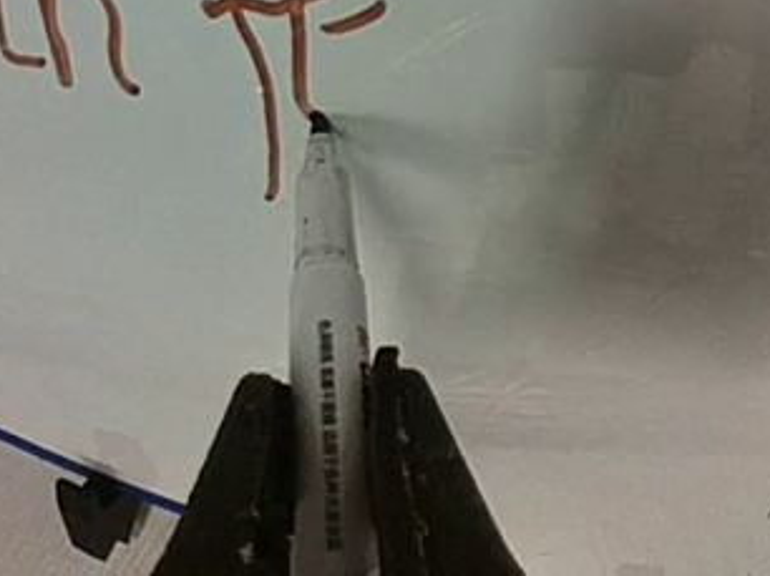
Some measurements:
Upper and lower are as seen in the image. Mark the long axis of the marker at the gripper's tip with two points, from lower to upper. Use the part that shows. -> (335,575) and (321,114)
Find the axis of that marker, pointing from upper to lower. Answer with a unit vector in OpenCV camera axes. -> x=0.08, y=0.67, z=-0.74
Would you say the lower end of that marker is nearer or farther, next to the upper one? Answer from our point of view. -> nearer
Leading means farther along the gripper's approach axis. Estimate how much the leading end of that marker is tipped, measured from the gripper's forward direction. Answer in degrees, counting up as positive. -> -5
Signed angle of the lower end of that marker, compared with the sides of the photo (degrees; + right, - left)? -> 2
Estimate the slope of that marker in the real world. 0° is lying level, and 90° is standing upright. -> 33°
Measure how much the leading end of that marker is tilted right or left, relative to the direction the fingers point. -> 1° left
